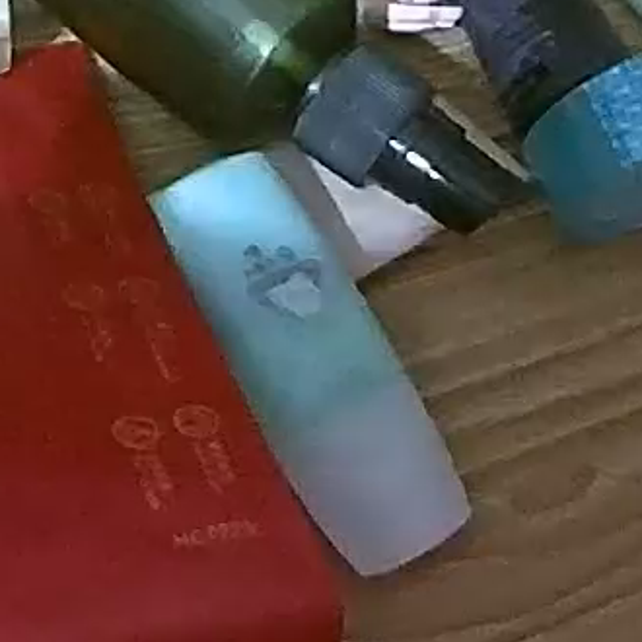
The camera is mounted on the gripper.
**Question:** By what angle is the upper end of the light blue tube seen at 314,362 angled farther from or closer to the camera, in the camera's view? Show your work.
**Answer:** Ends: upper 213,161; lower 419,559
Axis, lower to upper (right, down, forward): (-0.45, -0.89, 0.03)
Result: 0°

